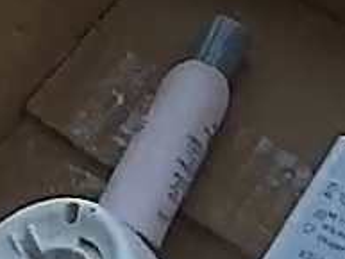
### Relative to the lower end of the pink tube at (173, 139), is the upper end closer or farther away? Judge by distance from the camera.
farther away

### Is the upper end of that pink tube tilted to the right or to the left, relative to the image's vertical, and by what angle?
26 deg to the right

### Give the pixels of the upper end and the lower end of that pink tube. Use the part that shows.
(219, 44) and (127, 234)

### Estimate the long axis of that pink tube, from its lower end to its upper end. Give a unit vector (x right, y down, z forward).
(0.41, -0.83, 0.39)

